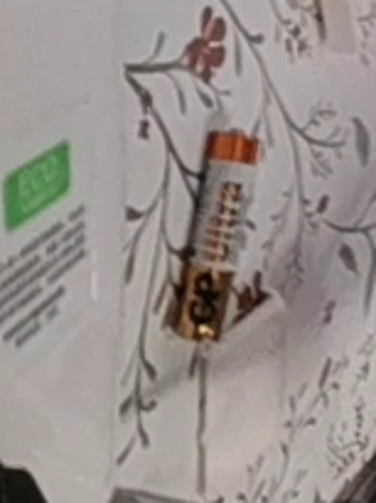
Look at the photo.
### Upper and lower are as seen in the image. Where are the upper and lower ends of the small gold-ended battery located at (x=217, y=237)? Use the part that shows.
(x=236, y=132) and (x=195, y=341)

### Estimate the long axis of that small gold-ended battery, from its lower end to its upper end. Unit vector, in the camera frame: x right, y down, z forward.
(0.19, -0.98, -0.12)

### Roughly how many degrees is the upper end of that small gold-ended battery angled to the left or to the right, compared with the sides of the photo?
11 degrees right

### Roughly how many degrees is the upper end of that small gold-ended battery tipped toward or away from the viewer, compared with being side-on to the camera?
5 degrees toward

